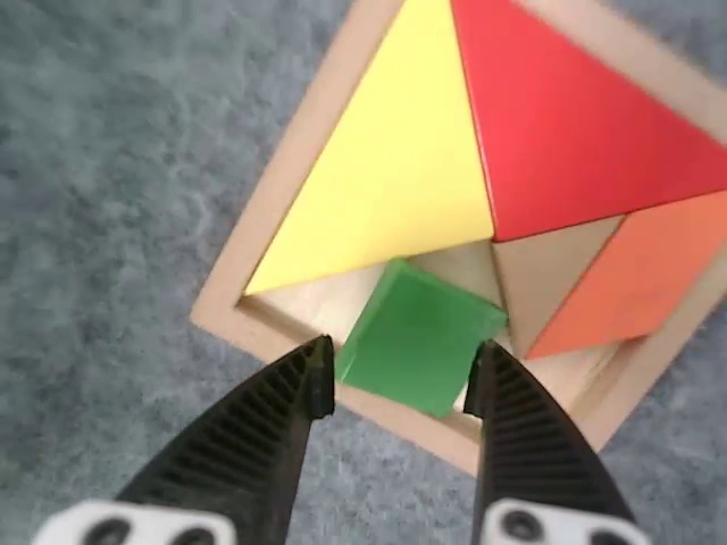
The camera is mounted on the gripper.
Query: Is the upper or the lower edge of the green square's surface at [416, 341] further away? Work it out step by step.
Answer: Normal (right, down, forward): x=-0.04, y=0.24, z=-0.97
Result: the lower edge
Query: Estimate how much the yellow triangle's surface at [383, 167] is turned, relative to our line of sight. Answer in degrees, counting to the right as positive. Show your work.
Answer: Normal (right, down, forward): x=-0.08, y=0.22, z=-0.97
Result: -2
